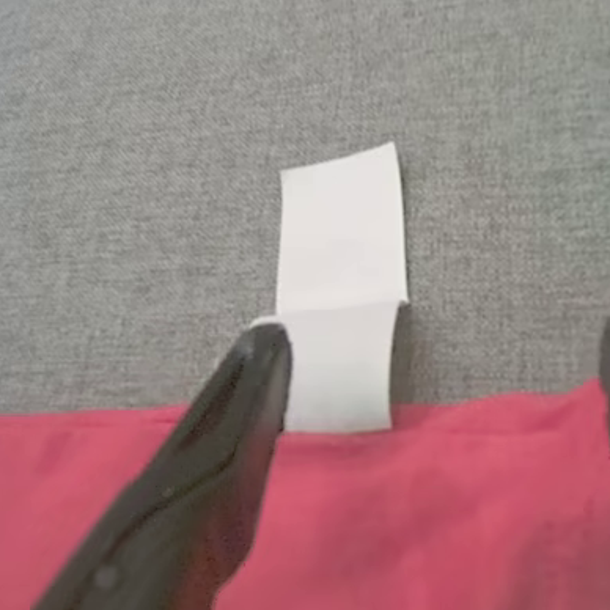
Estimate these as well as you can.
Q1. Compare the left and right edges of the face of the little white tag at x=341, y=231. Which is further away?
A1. left

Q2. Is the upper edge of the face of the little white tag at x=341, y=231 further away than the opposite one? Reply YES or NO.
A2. YES

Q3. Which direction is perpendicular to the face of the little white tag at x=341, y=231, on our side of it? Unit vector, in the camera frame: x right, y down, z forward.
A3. [-0.40, -0.39, -0.83]

